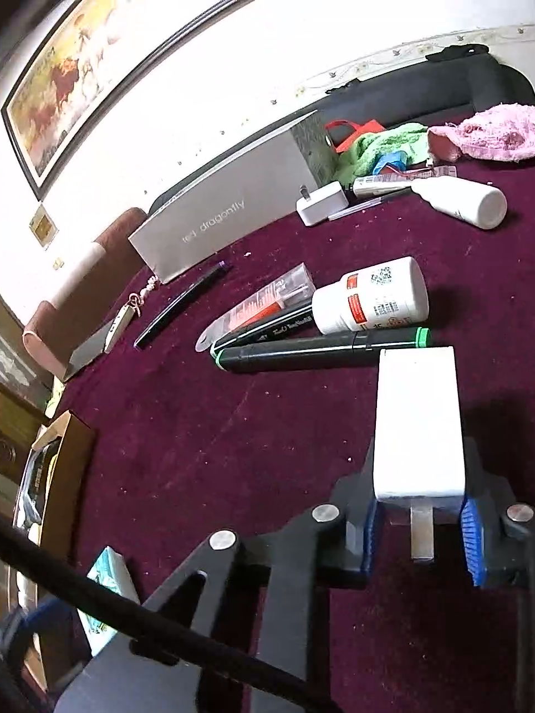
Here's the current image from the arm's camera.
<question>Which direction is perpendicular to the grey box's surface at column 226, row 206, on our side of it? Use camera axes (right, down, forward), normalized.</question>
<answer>x=-0.16, y=0.77, z=-0.62</answer>
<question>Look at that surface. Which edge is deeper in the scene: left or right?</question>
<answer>the left edge</answer>
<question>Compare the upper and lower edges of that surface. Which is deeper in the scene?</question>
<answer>the lower edge</answer>
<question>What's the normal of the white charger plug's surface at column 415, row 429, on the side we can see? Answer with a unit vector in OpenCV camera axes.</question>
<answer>x=-0.49, y=-0.61, z=-0.62</answer>
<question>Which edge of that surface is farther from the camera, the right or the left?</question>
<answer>the left edge</answer>
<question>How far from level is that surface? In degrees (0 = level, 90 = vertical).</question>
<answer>6 degrees</answer>
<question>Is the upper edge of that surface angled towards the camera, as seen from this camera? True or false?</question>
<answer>false</answer>
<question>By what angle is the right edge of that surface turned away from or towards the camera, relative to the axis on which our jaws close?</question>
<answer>10 degrees towards the camera</answer>
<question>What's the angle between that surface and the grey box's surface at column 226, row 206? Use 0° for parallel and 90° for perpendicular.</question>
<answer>89 degrees</answer>
